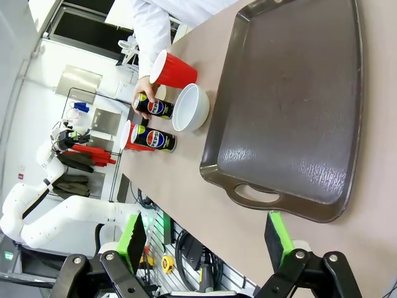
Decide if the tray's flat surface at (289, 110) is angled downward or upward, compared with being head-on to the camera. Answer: up
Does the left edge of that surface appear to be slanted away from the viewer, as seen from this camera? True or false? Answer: true
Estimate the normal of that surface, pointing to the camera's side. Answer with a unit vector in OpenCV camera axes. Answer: (-0.83, -0.22, -0.52)
